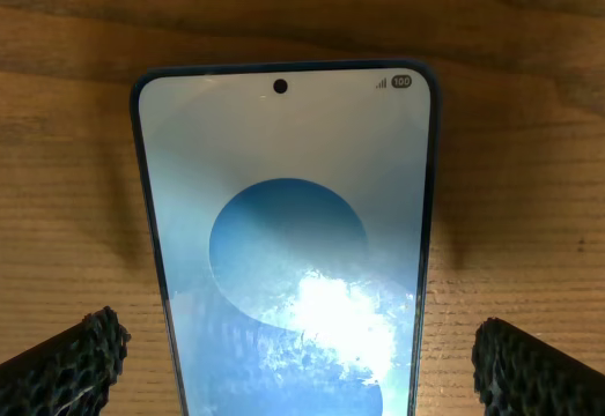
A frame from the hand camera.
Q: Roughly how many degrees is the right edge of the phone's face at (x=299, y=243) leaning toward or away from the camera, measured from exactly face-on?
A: Toward by 2 degrees
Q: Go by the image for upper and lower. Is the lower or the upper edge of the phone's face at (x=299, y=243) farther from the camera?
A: Lower
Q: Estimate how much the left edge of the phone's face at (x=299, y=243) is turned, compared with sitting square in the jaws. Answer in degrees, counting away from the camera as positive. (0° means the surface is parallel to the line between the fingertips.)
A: 1
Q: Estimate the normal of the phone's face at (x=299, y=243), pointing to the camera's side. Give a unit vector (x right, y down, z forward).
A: [-0.02, 0.31, -0.95]
